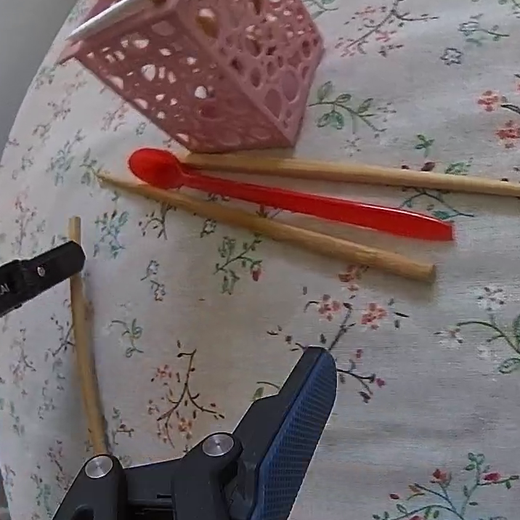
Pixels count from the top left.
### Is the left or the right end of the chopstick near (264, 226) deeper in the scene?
Left

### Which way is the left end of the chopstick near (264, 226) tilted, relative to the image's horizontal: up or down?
Up

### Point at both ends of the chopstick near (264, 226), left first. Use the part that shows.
(97, 175) and (435, 274)

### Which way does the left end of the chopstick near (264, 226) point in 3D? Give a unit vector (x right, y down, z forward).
x=-0.76, y=-0.25, z=0.60

